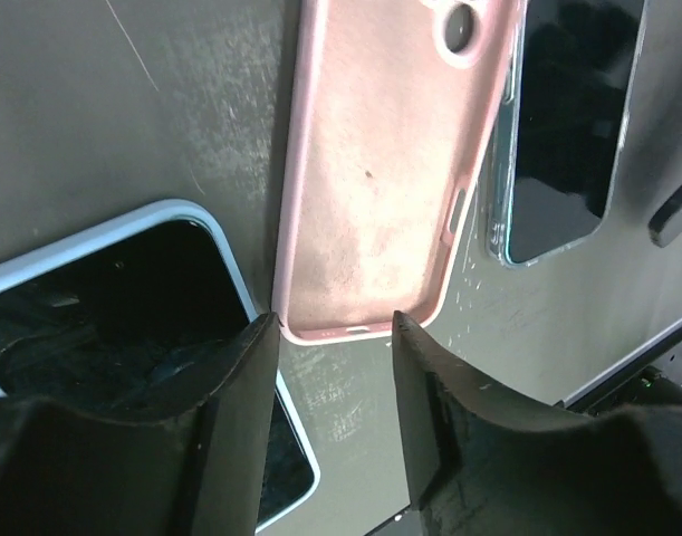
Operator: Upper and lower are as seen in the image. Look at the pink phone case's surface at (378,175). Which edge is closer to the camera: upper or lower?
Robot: upper
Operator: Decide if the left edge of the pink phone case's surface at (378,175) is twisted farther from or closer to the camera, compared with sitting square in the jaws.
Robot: closer
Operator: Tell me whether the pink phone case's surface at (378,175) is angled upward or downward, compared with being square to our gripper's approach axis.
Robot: up
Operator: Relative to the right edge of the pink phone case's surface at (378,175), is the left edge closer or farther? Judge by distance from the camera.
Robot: closer
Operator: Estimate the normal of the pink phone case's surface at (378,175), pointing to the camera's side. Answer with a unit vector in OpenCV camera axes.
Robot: [0.48, 0.38, -0.80]
